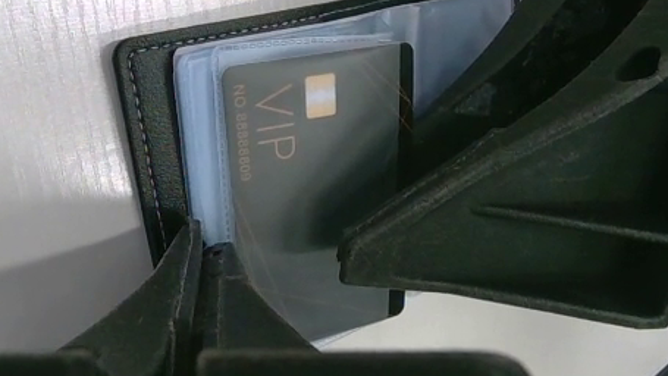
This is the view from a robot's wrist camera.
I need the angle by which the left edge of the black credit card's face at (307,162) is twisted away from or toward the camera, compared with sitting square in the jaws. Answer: toward the camera by 25°
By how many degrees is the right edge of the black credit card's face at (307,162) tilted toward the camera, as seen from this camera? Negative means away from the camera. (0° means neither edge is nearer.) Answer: -32
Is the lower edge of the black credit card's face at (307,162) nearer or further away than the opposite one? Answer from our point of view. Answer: further away
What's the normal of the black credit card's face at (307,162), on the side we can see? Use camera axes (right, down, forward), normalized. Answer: x=0.55, y=0.28, z=-0.78
